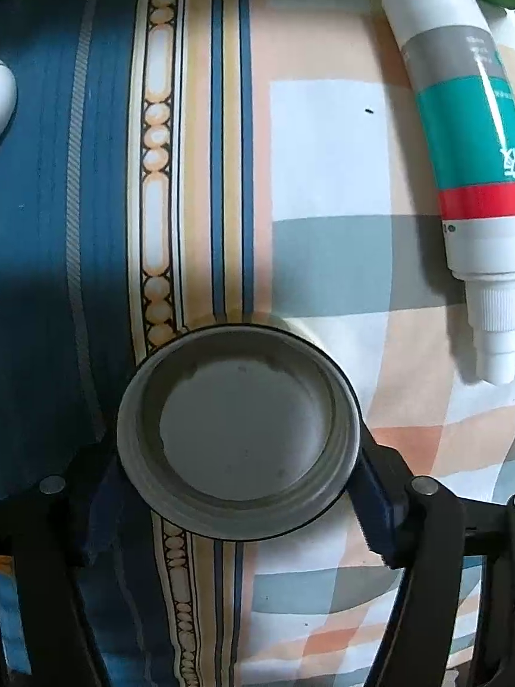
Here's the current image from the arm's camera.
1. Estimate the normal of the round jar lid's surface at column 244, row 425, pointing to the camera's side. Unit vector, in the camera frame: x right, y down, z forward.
[0.04, 0.08, -1.00]
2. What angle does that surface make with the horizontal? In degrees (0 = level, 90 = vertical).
11°
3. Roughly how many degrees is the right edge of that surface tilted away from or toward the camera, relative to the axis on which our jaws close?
1° toward
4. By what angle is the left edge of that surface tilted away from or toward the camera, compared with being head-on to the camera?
1° toward
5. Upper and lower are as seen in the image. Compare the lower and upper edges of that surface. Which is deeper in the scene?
Lower
